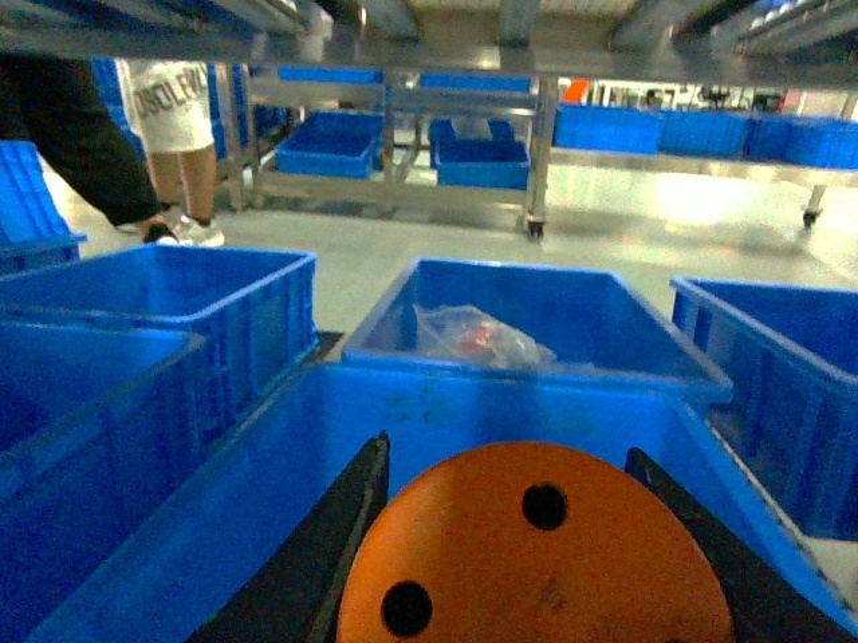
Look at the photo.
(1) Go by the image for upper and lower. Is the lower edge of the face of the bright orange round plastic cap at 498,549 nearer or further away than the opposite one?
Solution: nearer
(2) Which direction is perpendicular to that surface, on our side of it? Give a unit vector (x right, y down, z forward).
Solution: [-0.04, -0.59, -0.80]
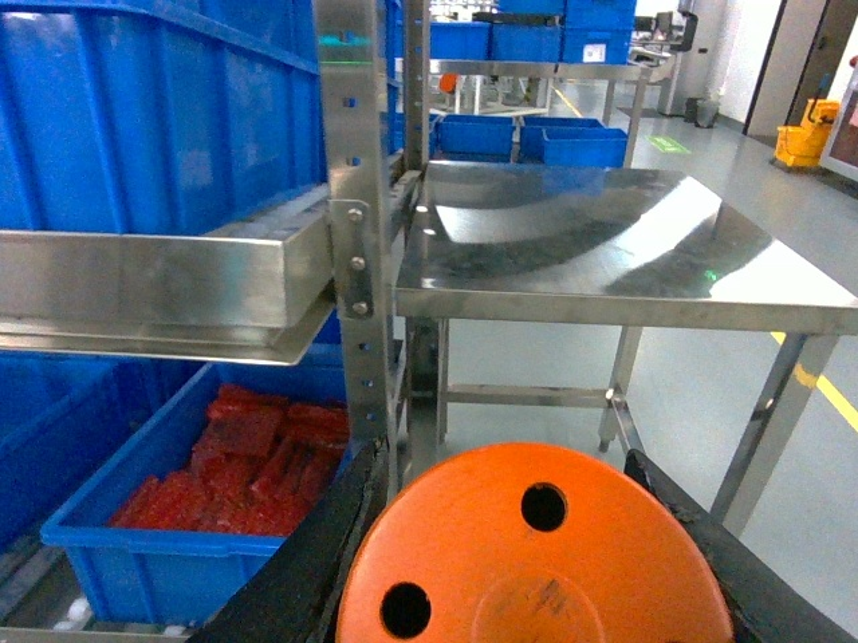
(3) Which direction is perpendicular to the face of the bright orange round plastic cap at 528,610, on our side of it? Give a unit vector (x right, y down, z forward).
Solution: [-0.01, -0.41, -0.91]
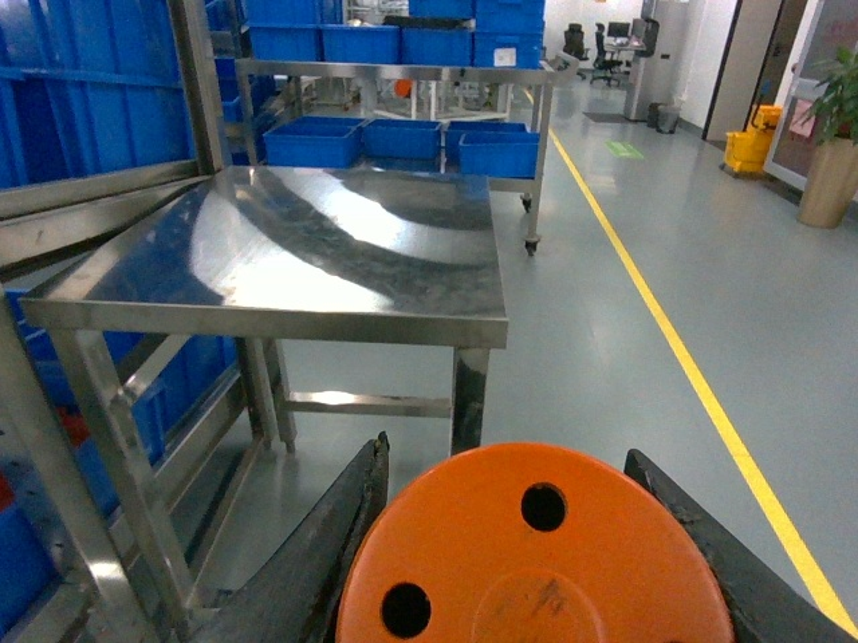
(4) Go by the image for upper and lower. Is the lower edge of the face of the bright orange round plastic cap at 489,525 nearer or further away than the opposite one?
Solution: nearer
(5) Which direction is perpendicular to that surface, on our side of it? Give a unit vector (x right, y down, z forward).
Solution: [-0.01, -0.50, -0.86]
